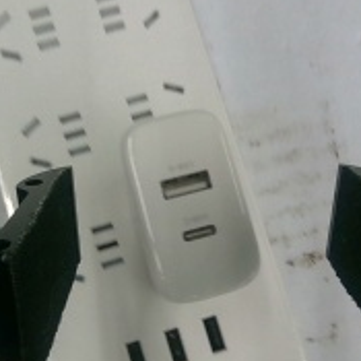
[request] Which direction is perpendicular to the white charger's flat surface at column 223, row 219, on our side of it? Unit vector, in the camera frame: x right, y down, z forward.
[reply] x=0.08, y=-0.24, z=-0.97
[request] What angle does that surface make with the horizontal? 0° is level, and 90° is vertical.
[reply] 1°
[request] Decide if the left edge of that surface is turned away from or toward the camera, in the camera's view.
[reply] toward the camera
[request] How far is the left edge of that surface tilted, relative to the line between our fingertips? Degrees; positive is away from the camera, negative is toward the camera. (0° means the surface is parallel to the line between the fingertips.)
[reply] -3
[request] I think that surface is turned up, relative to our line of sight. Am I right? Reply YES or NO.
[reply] YES
